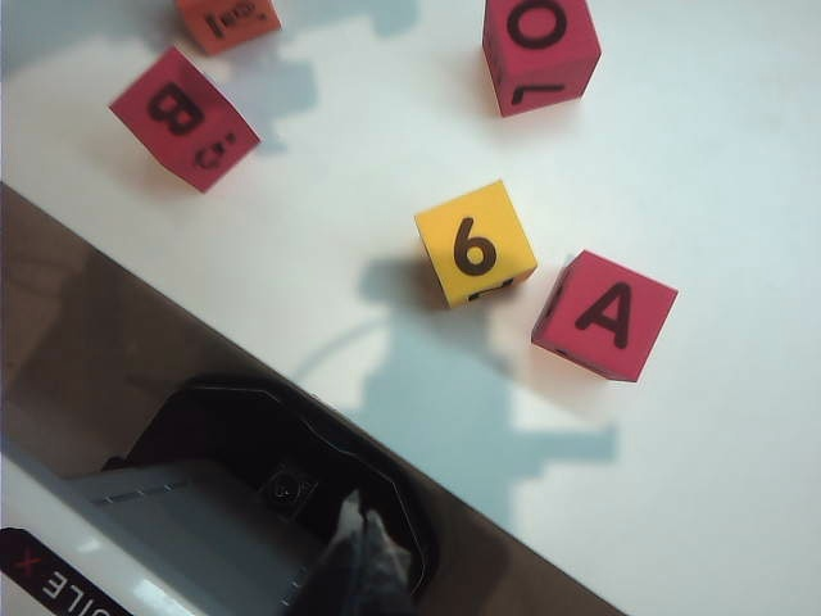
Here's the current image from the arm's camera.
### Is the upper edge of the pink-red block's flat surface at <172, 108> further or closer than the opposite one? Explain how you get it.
Normal (right, down, forward): x=-0.04, y=-0.11, z=-0.99
Result: Further.

